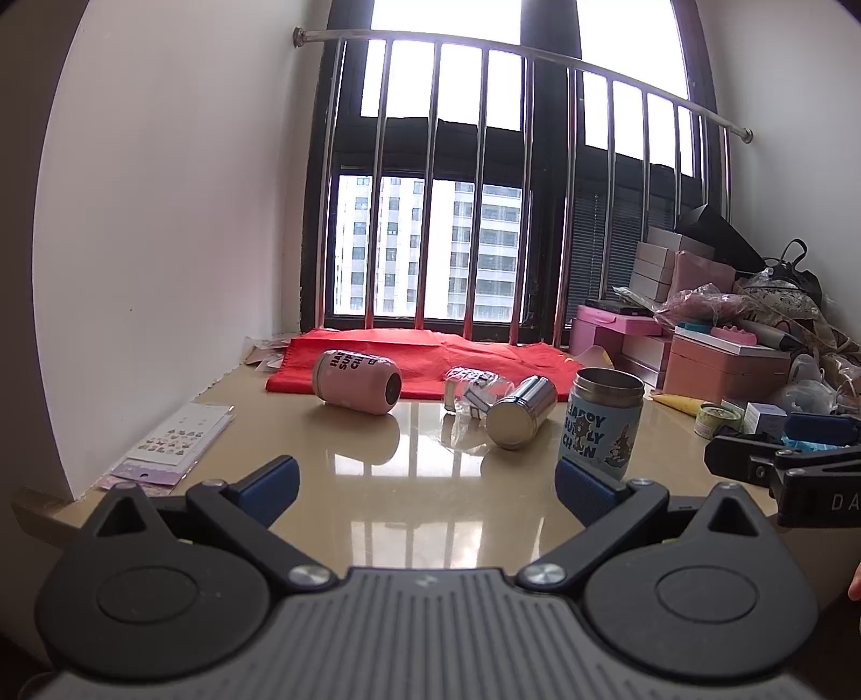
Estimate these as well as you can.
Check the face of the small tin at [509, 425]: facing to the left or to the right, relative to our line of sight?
left
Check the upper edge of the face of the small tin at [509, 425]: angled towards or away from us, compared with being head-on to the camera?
towards
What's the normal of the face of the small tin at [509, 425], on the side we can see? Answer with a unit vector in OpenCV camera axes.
(-0.46, 0.12, -0.88)
